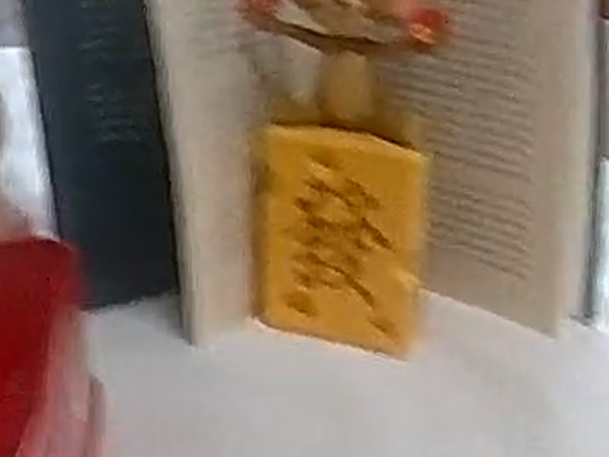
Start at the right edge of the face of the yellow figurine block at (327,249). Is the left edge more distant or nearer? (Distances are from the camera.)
More distant.

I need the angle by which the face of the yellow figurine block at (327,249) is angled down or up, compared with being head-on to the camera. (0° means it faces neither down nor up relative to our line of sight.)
Down by 13 degrees.

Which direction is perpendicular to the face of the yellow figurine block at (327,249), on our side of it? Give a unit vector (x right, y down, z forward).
(-0.24, 0.21, -0.95)

